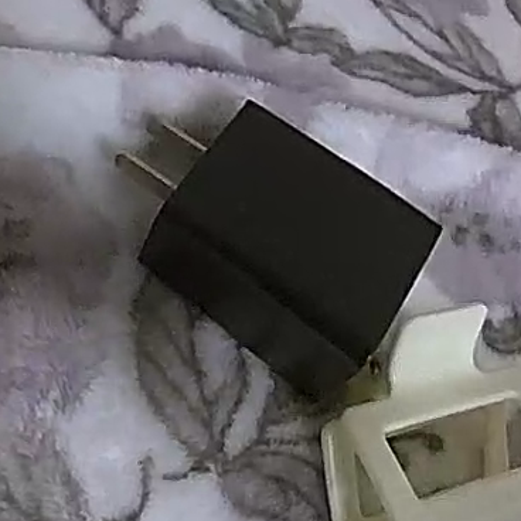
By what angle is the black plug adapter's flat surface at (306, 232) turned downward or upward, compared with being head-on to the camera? 29 degrees upward
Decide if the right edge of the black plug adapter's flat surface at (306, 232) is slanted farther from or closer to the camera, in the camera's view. farther from the camera
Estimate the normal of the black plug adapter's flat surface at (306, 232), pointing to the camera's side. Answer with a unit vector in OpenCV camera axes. [0.26, -0.44, -0.86]
